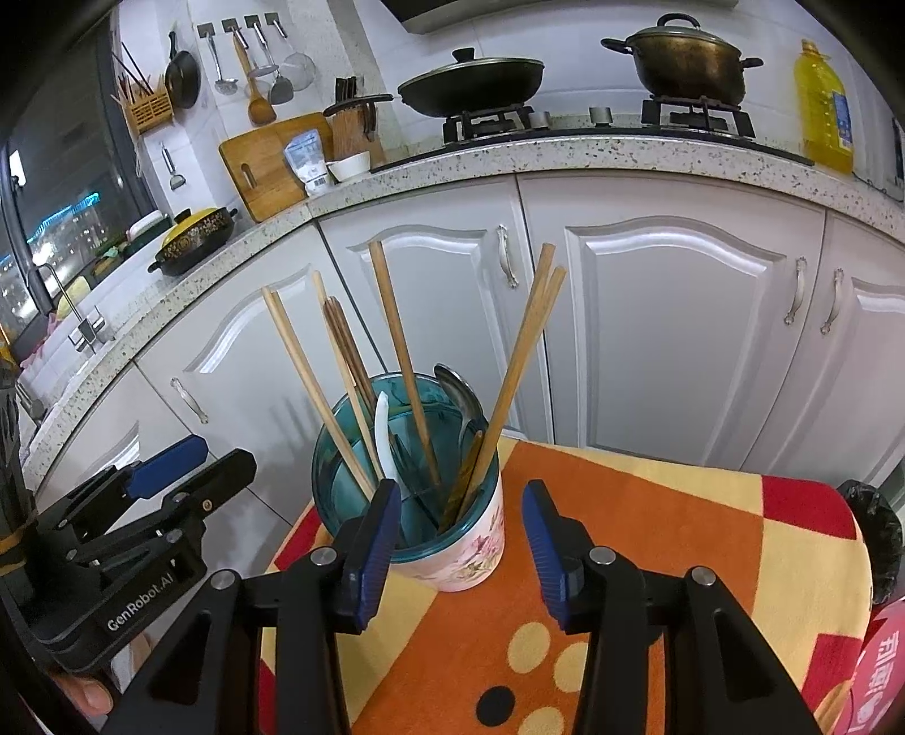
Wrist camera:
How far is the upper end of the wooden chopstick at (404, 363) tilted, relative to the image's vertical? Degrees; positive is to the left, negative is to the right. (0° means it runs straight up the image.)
15
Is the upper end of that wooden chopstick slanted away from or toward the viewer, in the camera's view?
toward
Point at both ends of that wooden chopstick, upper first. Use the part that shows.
(374, 240) and (438, 486)
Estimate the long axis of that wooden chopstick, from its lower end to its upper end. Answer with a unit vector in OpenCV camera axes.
x=-0.22, y=-0.95, z=-0.20
